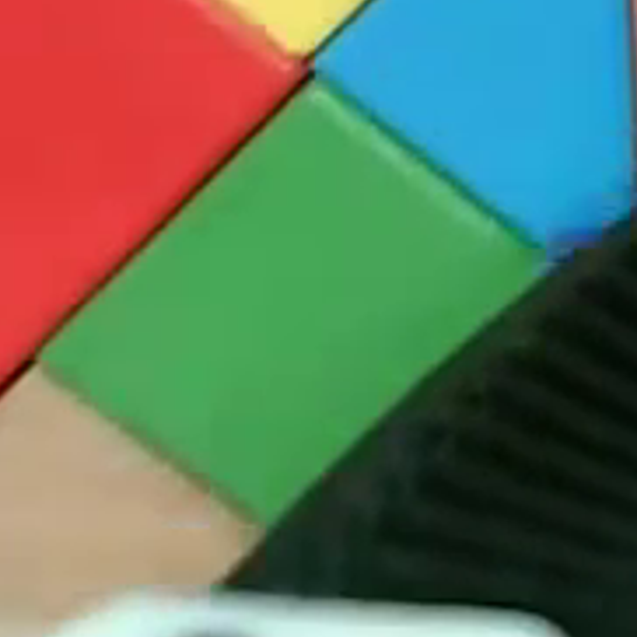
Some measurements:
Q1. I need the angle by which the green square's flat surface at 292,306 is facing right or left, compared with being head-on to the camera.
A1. left by 18°

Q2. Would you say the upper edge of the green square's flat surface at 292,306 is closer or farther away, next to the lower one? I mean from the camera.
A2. closer

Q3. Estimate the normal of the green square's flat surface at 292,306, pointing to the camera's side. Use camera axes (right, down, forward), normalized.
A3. [-0.25, 0.51, -0.83]

